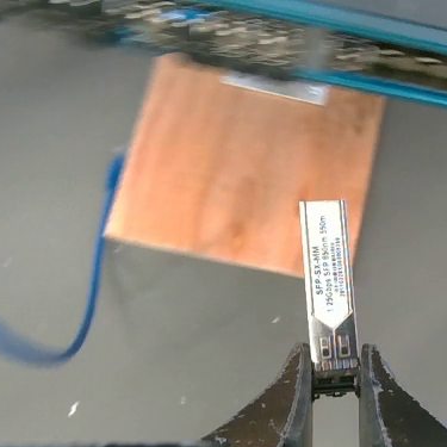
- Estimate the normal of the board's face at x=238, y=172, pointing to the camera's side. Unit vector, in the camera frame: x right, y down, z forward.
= (-0.12, -0.30, -0.95)
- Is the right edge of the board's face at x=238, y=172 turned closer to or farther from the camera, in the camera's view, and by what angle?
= Closer by 5 deg.
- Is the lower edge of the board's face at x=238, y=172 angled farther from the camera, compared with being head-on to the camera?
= No.
